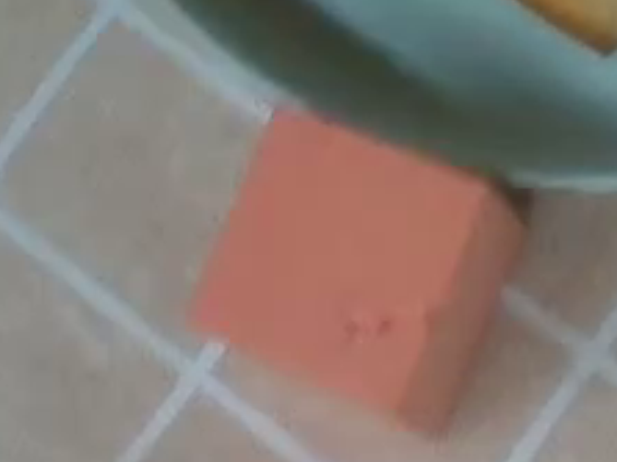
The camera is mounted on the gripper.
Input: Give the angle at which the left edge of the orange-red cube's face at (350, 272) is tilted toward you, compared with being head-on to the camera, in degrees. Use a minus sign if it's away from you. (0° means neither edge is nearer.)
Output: -14
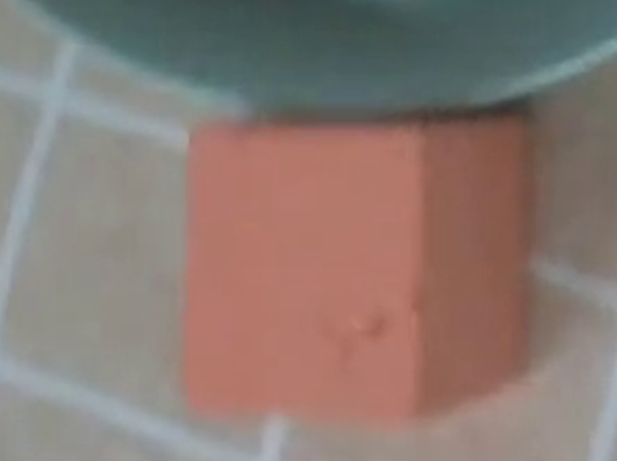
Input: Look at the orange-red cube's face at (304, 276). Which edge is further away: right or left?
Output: left
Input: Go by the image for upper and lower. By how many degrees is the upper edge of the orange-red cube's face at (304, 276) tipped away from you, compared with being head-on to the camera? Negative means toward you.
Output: -6
